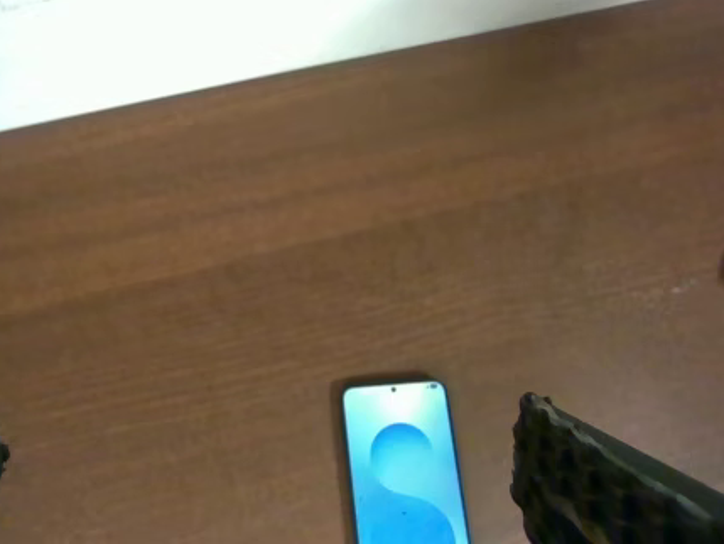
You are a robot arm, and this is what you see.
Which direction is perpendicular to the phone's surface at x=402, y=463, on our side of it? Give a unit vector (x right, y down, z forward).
x=0.18, y=-0.20, z=-0.96
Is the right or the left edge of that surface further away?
right
